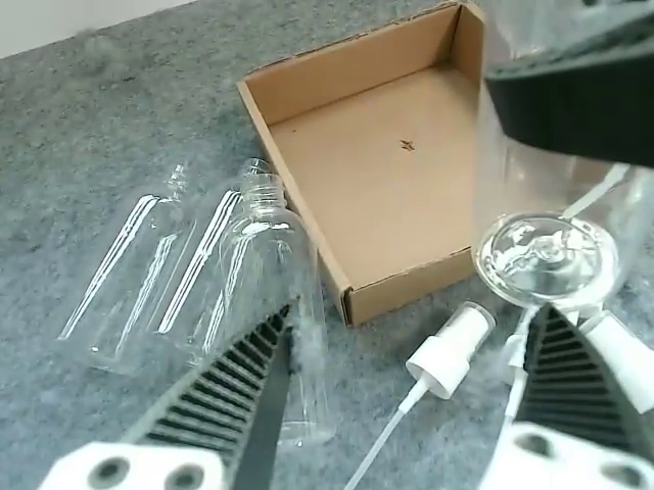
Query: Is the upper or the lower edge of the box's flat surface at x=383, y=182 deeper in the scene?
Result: The upper edge.
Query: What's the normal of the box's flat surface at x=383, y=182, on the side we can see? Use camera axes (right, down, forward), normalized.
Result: x=-0.09, y=-0.51, z=-0.86
